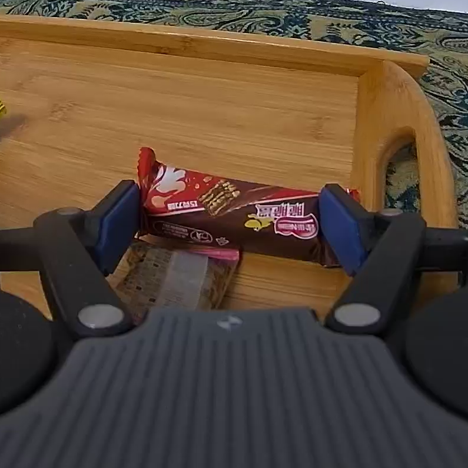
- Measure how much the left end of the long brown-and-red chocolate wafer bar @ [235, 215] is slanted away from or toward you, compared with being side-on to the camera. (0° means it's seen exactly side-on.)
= 1 degree away
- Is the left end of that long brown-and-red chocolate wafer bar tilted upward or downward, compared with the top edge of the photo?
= Up
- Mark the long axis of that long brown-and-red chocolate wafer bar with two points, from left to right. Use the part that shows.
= [128, 189] and [342, 236]
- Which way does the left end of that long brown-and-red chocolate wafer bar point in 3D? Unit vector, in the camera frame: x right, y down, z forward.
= [-0.98, -0.22, 0.02]
